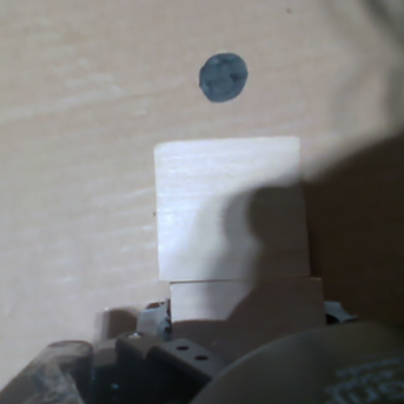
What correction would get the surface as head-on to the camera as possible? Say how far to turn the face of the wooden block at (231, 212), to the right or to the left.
Turn it 4 degrees left.
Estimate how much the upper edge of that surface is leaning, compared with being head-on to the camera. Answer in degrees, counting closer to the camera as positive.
-5
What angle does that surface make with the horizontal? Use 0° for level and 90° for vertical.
1 degree.
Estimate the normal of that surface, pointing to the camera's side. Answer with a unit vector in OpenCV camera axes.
(0.01, -0.11, -0.99)
